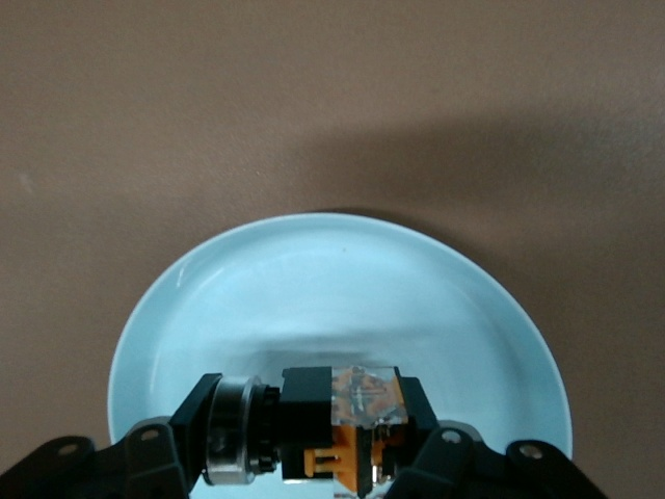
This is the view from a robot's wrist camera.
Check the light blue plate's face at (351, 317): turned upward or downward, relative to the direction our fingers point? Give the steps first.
Normal (right, down, forward): (-0.15, 0.26, -0.95)
Fingers: (0.01, -0.08, 1.00)
Result: downward
